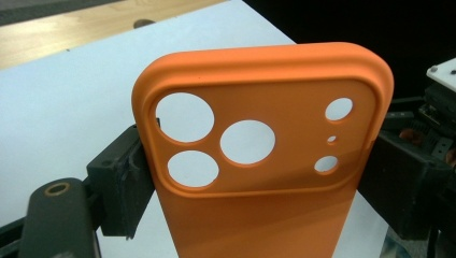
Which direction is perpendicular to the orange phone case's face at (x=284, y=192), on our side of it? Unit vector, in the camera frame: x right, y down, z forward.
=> (0.00, 0.48, -0.88)
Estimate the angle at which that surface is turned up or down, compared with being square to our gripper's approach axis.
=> 11° down
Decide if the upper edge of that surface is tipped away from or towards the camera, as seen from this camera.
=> towards the camera
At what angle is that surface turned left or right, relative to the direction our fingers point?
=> 0°
